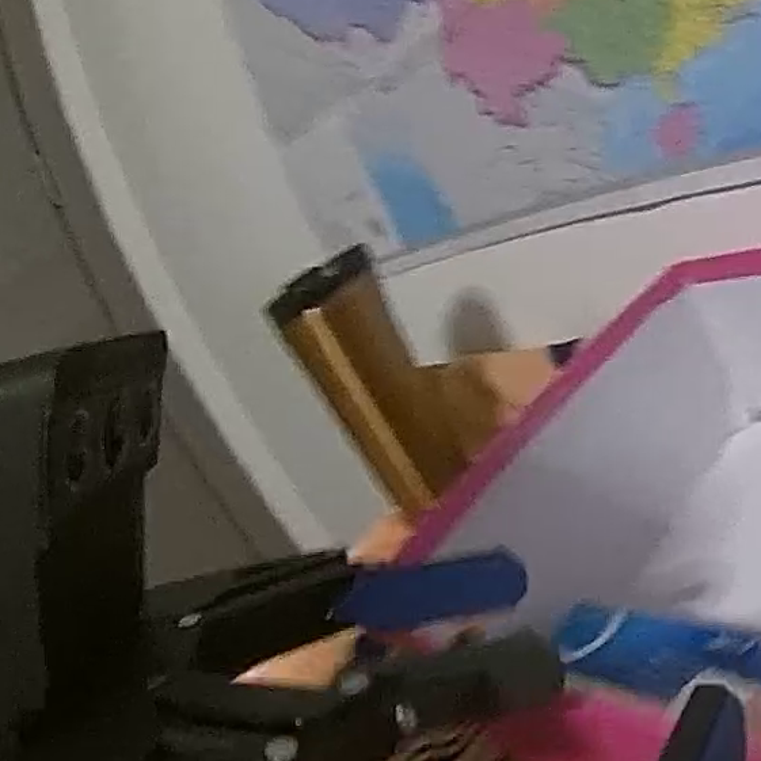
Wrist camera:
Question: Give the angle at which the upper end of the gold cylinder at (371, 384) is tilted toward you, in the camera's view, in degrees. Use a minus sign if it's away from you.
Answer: 18

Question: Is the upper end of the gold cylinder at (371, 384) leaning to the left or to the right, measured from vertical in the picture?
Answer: To the left

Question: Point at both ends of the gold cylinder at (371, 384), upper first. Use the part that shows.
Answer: (307, 269) and (441, 496)

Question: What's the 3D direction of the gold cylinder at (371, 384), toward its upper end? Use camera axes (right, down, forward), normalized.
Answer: x=-0.52, y=-0.80, z=-0.30

